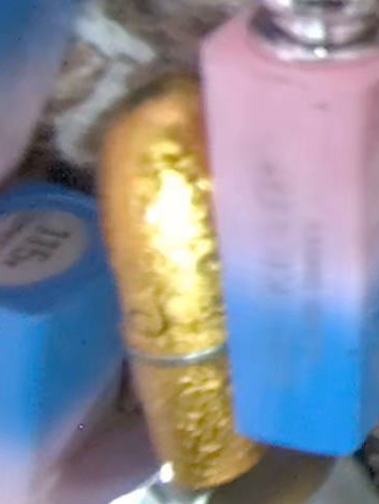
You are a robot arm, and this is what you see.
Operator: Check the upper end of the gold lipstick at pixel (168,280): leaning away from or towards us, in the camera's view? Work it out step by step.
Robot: Ends: upper (141,80); lower (197,495)
Axis, lower to upper (right, down, forward): [-0.14, -0.73, -0.67]
Result: towards
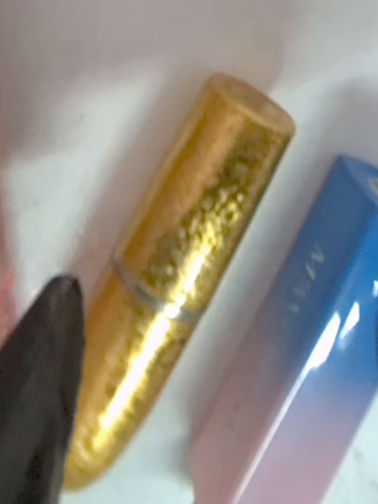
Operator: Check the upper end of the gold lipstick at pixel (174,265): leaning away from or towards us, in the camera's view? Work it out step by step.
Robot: Ends: upper (256,88); lower (69,490)
Axis, lower to upper (right, down, forward): [0.42, -0.80, -0.43]
Result: towards
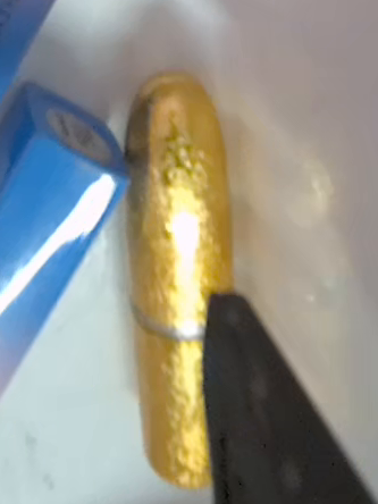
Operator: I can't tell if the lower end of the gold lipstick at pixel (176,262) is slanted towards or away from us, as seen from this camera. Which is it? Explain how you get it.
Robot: Ends: lower (167,487); upper (183,74)
Axis, upper to lower (right, down, forward): [-0.07, 0.89, 0.45]
Result: away
